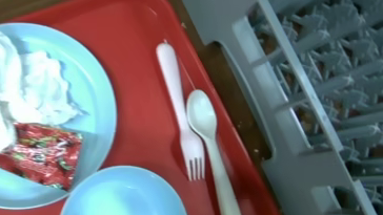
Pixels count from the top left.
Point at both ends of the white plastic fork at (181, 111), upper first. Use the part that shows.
(162, 43) and (199, 179)
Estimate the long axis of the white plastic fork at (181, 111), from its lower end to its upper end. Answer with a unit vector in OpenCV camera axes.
[-0.26, -0.95, 0.16]
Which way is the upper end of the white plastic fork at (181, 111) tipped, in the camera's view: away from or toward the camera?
Away.
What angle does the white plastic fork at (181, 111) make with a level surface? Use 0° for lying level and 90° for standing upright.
1°.
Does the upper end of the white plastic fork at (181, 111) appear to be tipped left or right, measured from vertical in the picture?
Left.
